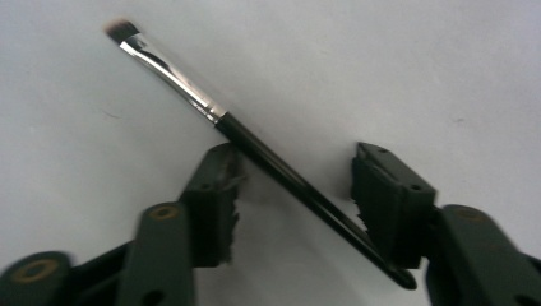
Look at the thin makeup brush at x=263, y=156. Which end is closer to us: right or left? the left end
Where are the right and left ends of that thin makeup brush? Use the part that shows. x=414, y=287 and x=110, y=23
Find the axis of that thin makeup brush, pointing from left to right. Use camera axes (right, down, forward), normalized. [0.75, 0.65, 0.12]
